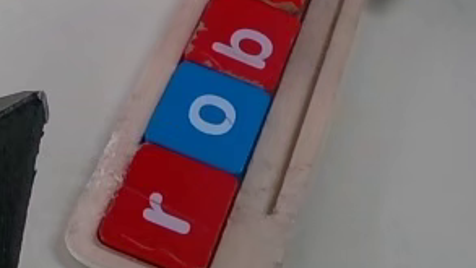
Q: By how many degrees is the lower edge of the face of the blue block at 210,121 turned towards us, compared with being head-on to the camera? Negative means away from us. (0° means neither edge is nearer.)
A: 28
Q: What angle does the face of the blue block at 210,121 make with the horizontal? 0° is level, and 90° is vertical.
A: 1 degree.
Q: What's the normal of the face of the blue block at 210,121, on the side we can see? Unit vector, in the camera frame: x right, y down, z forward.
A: [0.16, -0.45, -0.88]
